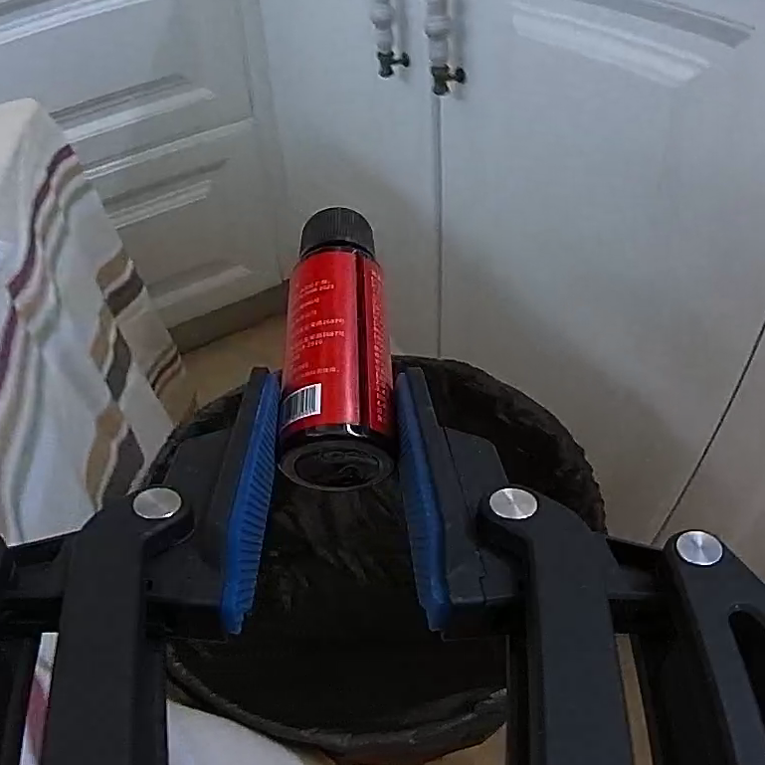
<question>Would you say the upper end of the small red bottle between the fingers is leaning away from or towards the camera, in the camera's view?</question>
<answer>away</answer>
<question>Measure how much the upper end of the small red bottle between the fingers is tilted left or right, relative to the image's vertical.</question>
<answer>0 deg</answer>
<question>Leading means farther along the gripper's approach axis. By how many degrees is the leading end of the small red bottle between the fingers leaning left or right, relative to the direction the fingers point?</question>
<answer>0 deg</answer>
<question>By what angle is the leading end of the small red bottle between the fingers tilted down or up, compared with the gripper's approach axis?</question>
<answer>26 deg up</answer>
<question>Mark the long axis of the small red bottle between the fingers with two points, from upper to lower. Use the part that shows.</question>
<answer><337, 208> and <339, 490></answer>
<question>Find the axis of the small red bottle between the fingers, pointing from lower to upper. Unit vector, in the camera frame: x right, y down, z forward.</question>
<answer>[-0.05, -0.81, 0.58]</answer>
